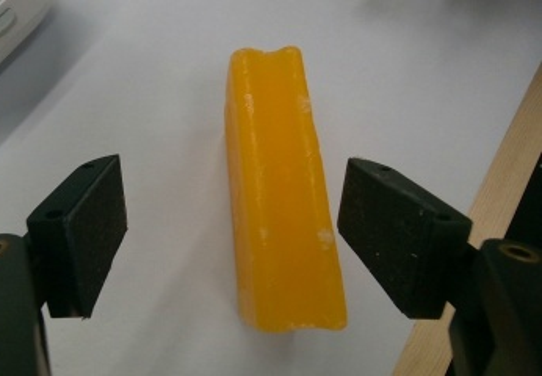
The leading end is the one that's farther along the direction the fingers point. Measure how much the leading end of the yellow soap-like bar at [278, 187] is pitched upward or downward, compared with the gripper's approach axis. 55 degrees upward
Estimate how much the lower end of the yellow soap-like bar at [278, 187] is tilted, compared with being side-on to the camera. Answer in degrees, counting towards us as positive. 20
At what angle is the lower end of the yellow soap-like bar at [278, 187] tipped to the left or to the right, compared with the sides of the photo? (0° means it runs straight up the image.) 6 degrees to the right
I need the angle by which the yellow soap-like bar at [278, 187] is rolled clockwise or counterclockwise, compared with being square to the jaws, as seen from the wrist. 3 degrees counterclockwise
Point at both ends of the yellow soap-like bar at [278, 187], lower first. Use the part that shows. [293, 331] and [262, 45]
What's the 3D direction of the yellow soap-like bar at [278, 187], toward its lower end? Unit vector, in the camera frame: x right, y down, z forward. x=0.10, y=0.95, z=-0.29
